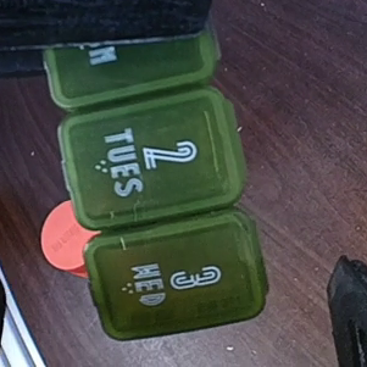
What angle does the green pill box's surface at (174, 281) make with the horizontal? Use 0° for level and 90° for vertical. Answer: 38°
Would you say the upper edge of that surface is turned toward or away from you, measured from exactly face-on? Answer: toward me
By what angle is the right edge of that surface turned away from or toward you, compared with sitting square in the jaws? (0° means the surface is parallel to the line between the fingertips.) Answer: toward me by 3°
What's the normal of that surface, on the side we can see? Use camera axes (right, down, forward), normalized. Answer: [-0.01, 0.22, -0.98]
